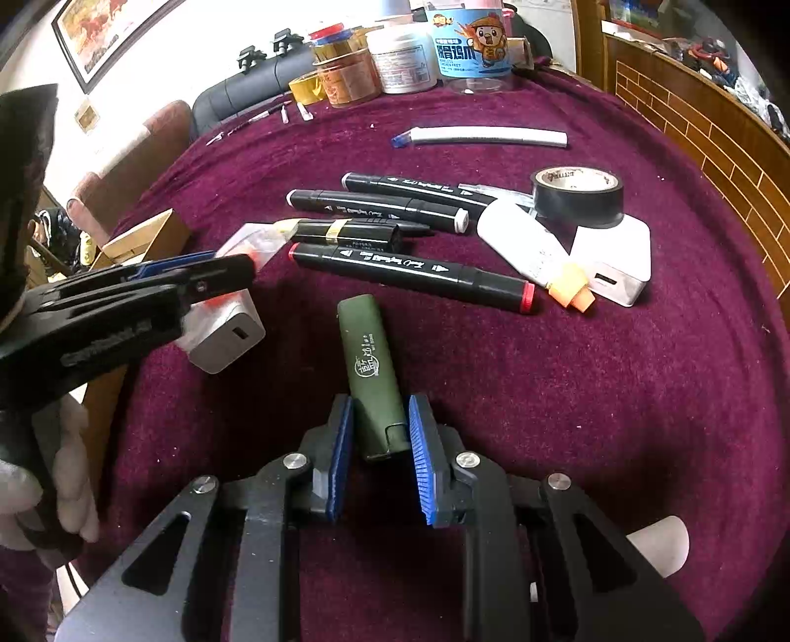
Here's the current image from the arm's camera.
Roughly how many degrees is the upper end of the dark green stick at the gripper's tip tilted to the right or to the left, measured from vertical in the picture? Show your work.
Ends: upper (x=355, y=296); lower (x=389, y=458)
Result: 12 degrees left.
